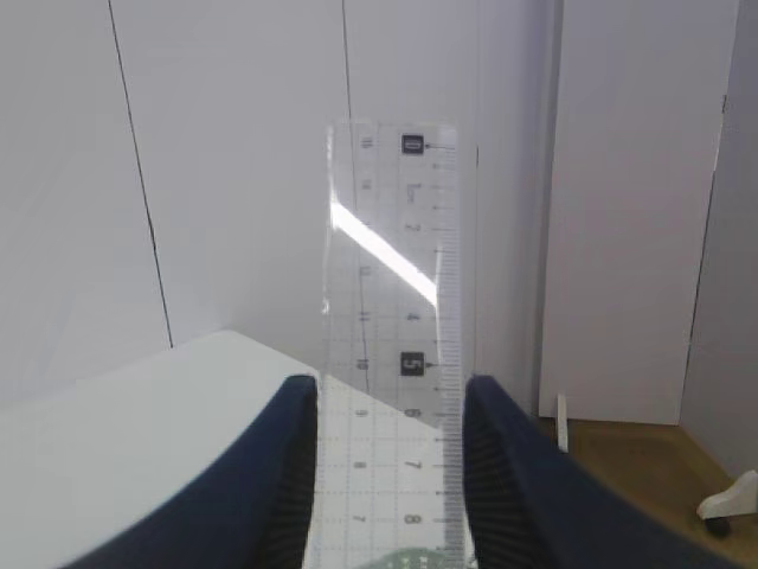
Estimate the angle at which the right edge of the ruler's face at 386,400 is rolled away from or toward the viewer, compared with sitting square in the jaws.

away from the viewer by 4 deg

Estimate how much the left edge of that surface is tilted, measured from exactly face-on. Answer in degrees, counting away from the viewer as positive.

-4

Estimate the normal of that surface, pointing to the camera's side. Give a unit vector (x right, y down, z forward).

[0.06, -0.21, -0.98]

